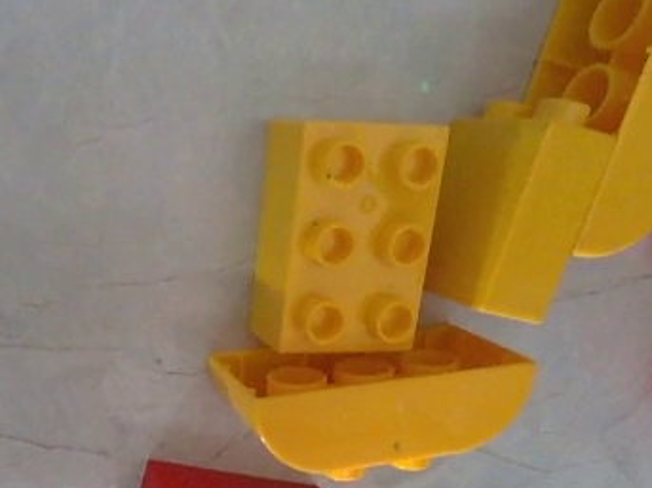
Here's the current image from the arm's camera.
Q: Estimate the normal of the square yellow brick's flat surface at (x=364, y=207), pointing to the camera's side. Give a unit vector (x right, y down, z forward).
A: (0.39, 0.14, -0.91)
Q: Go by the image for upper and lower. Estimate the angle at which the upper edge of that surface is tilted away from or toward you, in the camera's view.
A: toward me by 7°
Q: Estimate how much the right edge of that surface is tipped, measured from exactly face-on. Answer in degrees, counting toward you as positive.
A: -25
